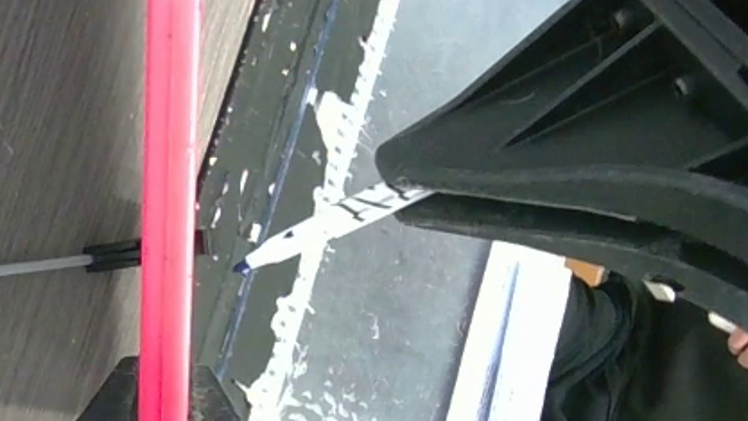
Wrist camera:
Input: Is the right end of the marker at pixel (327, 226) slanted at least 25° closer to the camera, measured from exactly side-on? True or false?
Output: False
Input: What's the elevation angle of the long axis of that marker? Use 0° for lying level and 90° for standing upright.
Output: 54°
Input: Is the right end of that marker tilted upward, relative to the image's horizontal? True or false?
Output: True
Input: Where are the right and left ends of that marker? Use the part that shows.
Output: (426, 181) and (233, 268)
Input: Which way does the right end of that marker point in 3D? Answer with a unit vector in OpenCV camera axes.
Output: [0.90, -0.41, -0.18]
